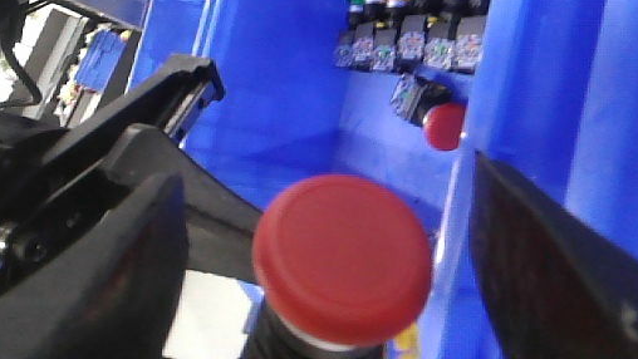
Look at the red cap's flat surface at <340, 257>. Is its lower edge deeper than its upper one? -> no
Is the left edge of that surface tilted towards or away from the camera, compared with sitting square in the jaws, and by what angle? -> towards the camera by 9 deg
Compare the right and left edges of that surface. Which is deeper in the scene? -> the right edge
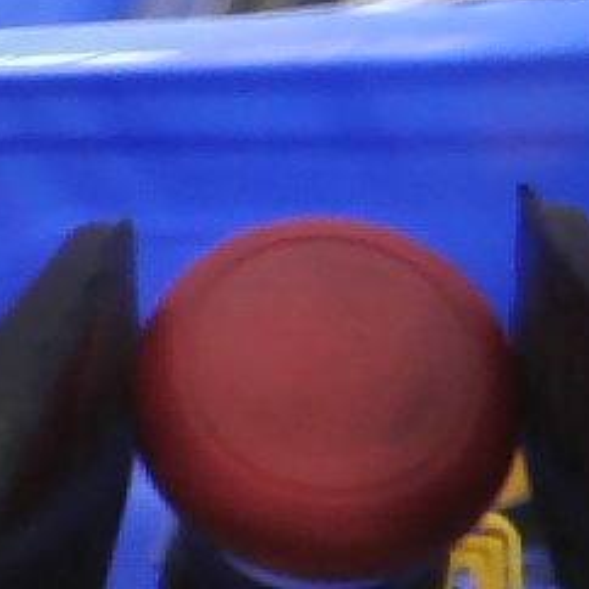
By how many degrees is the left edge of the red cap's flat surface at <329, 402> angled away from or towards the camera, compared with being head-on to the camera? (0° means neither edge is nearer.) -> towards the camera by 5 deg
